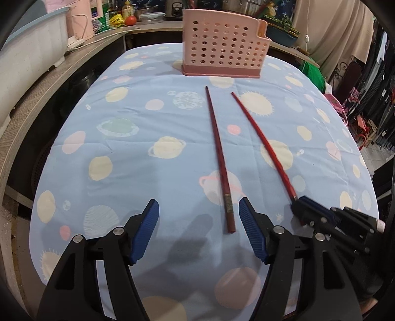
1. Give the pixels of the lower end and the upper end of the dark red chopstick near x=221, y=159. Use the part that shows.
x=231, y=233 and x=206, y=86
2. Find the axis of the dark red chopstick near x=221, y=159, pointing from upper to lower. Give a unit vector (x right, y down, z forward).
[0.07, 0.85, -0.51]
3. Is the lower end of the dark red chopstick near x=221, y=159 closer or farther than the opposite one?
Closer.
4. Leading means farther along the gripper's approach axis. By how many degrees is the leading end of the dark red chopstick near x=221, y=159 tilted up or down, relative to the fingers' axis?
Up by 43 degrees.
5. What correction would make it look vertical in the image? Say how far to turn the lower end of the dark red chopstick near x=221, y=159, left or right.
Turn it left by 10 degrees.
